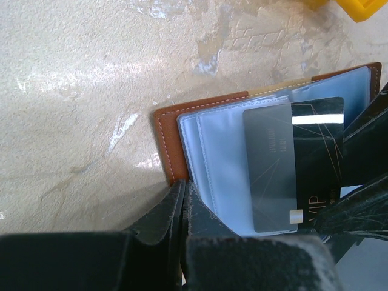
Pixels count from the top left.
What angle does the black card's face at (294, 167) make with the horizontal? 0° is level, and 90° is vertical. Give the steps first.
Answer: Normal (right, down, forward): [-0.13, 0.27, -0.95]
Up: [0.54, 0.08, -0.84]
Result: 41 degrees
